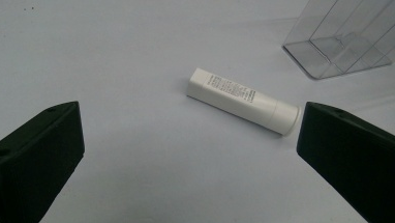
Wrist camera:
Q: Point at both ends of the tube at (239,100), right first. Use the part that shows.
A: (296,123) and (189,80)
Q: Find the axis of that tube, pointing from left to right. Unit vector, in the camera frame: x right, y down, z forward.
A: [0.90, 0.39, -0.17]
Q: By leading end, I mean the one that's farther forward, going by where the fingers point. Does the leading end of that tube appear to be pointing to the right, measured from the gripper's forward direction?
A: No.
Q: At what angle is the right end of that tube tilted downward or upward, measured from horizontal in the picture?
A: 22 degrees down.
